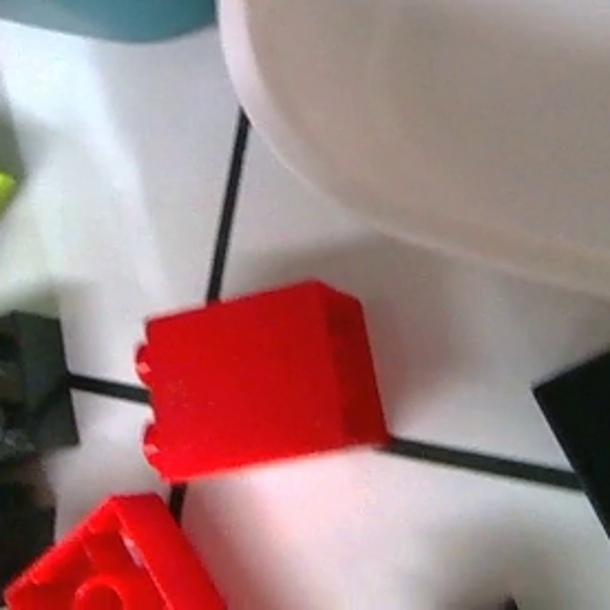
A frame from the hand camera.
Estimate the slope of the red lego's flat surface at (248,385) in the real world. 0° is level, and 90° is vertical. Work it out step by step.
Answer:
Normal (right, down, forward): (-0.30, -0.10, -0.95)
Up: (-0.33, -0.11, -0.94)
Result: 2°
